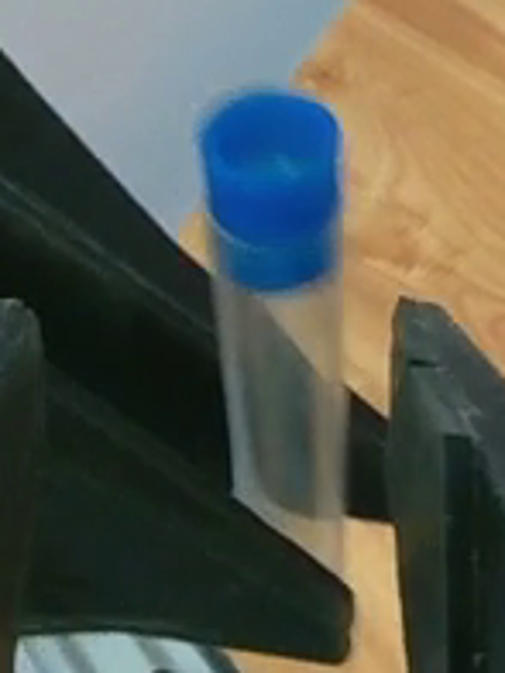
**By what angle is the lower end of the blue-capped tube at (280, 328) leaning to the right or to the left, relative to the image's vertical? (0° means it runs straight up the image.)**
To the right by 4 deg.

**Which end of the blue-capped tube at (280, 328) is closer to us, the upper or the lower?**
The upper end.

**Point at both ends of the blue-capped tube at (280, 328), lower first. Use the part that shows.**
(297, 574) and (264, 90)

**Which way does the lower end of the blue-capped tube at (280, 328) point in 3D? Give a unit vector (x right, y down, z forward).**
[0.06, 0.64, 0.76]

